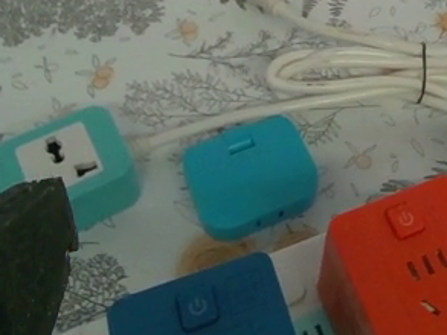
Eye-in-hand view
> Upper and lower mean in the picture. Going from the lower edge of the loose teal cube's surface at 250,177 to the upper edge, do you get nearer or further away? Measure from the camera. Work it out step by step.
Normal (right, down, forward): [-0.06, -0.47, -0.88]
Result: Further away.
